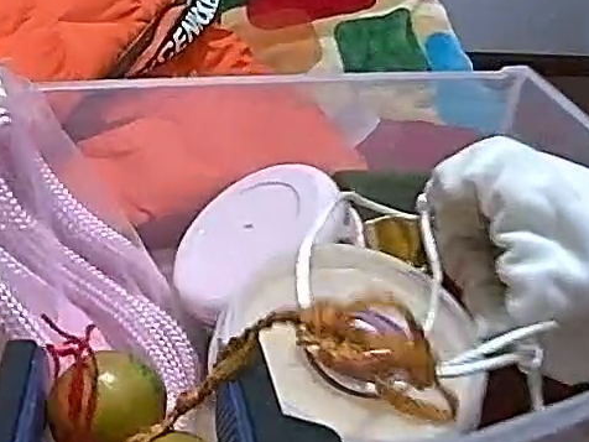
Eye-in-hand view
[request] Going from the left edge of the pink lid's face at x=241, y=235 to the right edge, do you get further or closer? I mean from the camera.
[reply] Closer.
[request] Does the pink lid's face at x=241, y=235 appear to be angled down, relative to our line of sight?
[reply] No.
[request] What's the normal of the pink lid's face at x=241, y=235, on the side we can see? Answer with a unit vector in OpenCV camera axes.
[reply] [-0.43, -0.56, -0.70]
